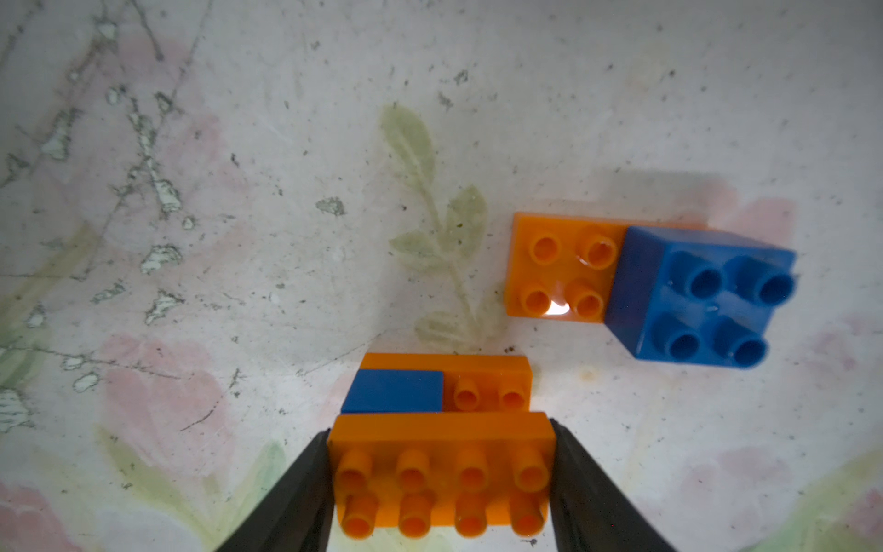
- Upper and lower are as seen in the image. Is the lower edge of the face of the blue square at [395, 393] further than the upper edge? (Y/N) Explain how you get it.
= Normal (right, down, forward): (-0.01, -0.93, -0.37)
Result: N
